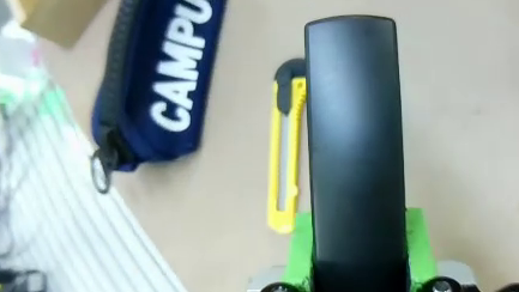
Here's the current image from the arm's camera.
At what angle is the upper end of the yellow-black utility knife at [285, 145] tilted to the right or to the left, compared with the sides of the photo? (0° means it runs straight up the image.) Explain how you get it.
Ends: upper [290, 57]; lower [282, 234]
Result: right by 3 deg
